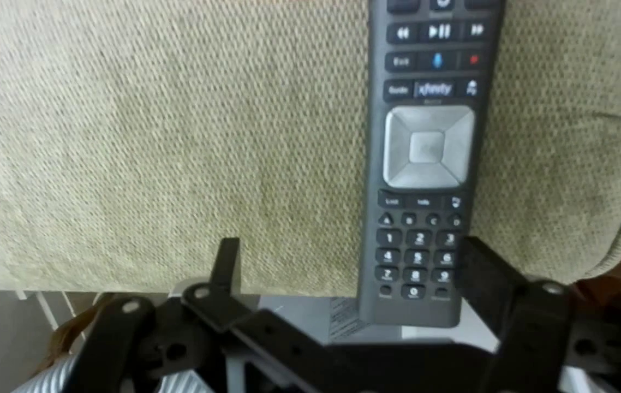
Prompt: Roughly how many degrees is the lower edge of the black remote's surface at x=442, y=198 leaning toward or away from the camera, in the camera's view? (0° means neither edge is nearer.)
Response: 21 deg away

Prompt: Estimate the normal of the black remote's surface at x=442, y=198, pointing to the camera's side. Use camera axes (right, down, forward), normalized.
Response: (-0.10, 0.35, -0.93)

